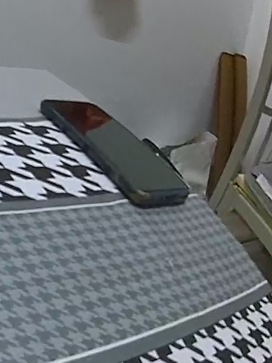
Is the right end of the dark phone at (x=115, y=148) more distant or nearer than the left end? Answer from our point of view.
Nearer
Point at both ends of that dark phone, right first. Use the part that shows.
(x=178, y=209) and (x=46, y=95)
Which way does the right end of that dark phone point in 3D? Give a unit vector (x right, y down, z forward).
(0.66, 0.58, -0.48)
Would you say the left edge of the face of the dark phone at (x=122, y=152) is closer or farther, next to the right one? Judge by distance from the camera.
Closer
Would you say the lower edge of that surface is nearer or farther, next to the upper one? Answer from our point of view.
Nearer
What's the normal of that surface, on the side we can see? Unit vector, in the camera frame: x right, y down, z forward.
(0.38, -0.81, -0.45)
